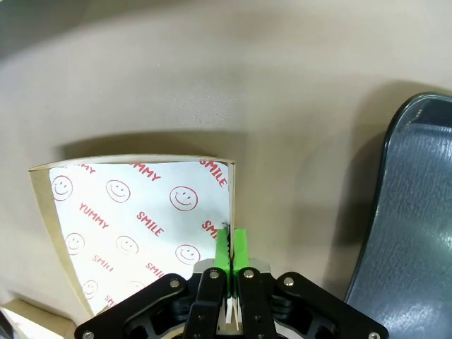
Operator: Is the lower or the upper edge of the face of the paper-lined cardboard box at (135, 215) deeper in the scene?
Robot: the lower edge
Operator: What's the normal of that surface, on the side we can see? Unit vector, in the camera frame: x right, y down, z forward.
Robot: (0.02, 0.33, -0.94)
